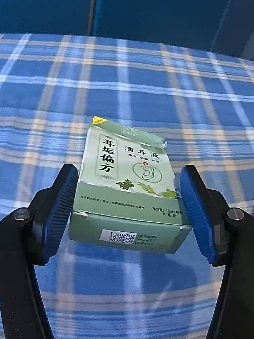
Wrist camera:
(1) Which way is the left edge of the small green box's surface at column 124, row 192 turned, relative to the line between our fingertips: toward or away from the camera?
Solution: toward the camera
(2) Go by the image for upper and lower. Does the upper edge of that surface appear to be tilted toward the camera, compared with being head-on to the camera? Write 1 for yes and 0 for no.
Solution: 0
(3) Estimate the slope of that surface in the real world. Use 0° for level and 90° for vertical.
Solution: 17 degrees
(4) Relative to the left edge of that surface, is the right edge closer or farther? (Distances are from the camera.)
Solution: farther
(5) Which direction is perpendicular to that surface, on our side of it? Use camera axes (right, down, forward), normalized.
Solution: (0.23, -0.71, -0.67)
